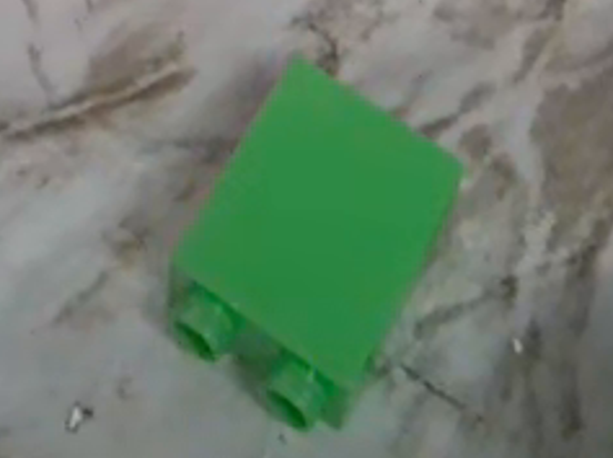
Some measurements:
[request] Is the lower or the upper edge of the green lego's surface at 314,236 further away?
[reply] upper
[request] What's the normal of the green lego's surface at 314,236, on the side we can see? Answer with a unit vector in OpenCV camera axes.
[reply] (0.11, -0.39, -0.92)
